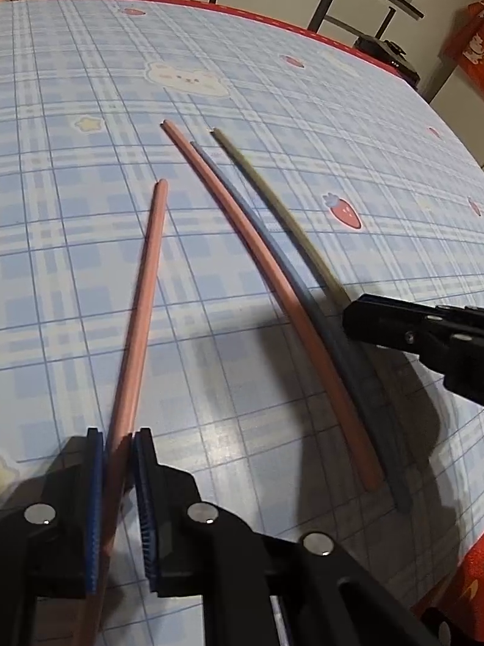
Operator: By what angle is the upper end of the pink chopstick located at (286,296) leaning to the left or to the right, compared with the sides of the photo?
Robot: 30 deg to the left
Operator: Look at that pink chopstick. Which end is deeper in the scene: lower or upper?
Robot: The upper end
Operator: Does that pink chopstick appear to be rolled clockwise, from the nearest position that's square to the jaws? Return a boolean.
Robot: False
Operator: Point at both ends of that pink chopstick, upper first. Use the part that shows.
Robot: (163,121) and (375,489)
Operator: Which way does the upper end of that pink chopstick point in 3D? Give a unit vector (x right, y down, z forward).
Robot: x=-0.47, y=-0.86, z=0.20
